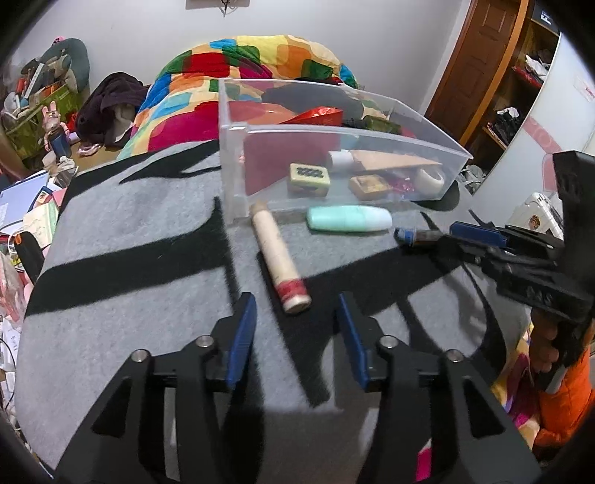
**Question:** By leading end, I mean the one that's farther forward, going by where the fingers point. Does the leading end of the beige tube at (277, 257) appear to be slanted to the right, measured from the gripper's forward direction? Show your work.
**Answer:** Ends: upper (255, 202); lower (301, 311)
Axis, lower to upper (right, down, forward): x=-0.37, y=-0.74, z=0.56
Fingers: x=-0.01, y=-0.27, z=0.96
Result: no

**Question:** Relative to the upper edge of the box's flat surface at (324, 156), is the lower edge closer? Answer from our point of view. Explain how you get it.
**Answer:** Normal (right, down, forward): x=0.30, y=0.79, z=-0.54
Result: no

